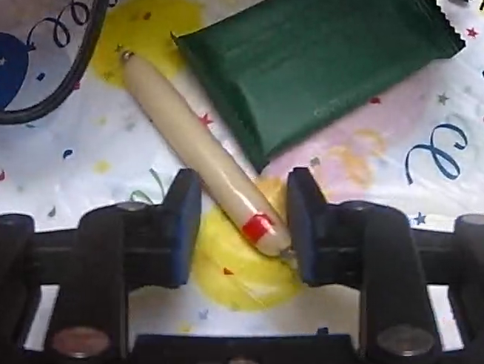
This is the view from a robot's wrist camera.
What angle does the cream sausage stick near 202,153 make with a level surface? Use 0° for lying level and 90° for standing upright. 0 degrees
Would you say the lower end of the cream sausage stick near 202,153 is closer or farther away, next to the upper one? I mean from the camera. closer
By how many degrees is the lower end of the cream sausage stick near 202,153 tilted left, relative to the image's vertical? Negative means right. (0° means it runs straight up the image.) -39
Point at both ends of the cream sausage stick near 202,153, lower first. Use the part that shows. 285,251 and 122,53
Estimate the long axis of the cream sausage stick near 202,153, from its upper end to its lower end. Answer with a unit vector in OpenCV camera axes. [0.63, 0.74, -0.24]
